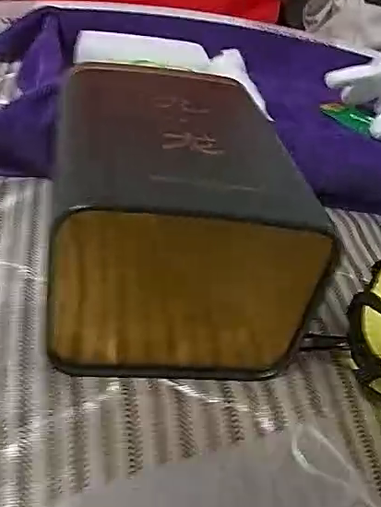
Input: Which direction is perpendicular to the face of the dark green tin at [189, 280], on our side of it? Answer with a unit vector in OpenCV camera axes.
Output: (0.14, 0.61, -0.78)
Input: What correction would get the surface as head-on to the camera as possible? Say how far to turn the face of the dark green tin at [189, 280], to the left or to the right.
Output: Turn it 11° left
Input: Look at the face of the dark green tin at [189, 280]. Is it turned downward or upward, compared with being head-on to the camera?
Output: Down
